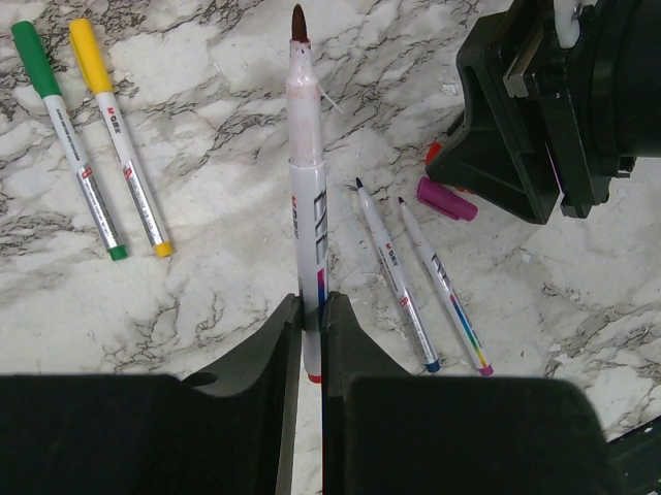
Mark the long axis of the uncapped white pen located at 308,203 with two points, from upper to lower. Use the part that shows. 302,4 and 314,383
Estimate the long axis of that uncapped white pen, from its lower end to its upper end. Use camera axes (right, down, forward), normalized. [0.00, -0.82, -0.57]
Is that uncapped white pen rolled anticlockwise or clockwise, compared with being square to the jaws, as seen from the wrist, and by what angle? 0°
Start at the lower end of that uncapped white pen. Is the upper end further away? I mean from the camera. No
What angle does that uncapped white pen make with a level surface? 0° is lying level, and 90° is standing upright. 32°
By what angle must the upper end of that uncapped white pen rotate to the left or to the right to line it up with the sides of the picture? Turn it 2° right
